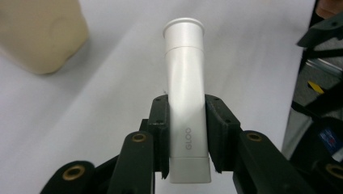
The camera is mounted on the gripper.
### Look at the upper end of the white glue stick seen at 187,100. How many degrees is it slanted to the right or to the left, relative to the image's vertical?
to the left by 2 degrees

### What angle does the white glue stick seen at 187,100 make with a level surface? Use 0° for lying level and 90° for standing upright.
9 degrees

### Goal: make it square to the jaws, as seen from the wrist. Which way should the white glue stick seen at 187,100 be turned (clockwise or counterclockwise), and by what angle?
turn it clockwise by 1 degree

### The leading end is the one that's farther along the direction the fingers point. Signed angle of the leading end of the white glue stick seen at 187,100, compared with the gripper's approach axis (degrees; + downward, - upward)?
-60

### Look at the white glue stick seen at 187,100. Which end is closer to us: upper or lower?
the lower end

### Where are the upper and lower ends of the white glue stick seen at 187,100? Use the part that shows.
184,18 and 190,183

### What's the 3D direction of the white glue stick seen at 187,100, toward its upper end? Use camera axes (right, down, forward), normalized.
(-0.02, -0.98, 0.22)

